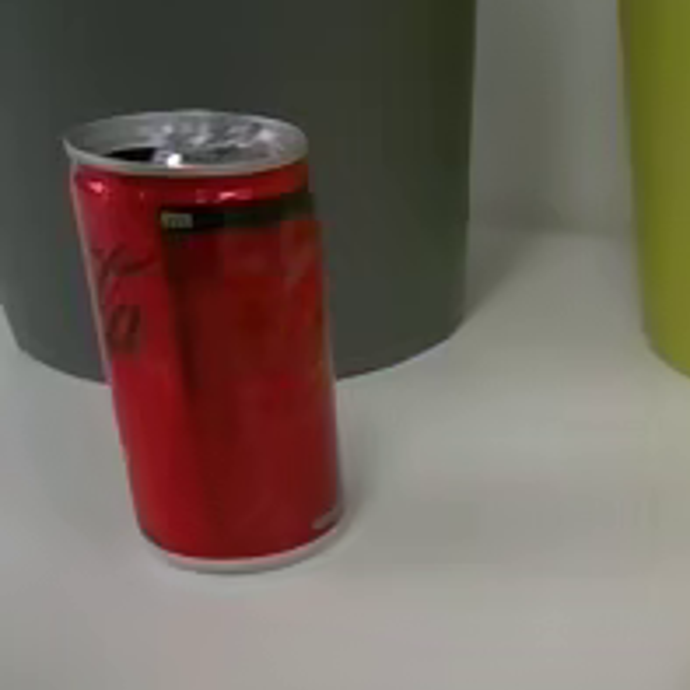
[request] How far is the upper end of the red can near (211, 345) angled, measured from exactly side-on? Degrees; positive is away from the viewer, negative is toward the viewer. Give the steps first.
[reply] Ends: upper (182, 110); lower (240, 566)
Axis, lower to upper (right, down, forward): [-0.04, -0.93, -0.36]
Result: -22
